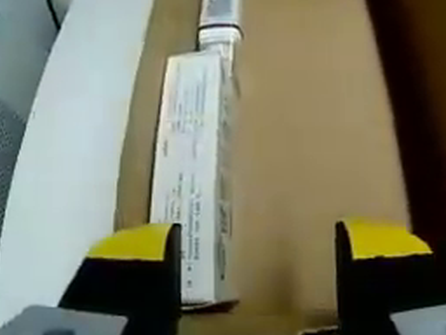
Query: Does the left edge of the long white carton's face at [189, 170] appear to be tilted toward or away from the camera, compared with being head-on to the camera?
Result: away
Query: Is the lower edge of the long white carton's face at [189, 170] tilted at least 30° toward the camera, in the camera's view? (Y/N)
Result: N
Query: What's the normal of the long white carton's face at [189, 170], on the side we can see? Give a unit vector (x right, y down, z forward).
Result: (-0.14, -0.34, -0.93)
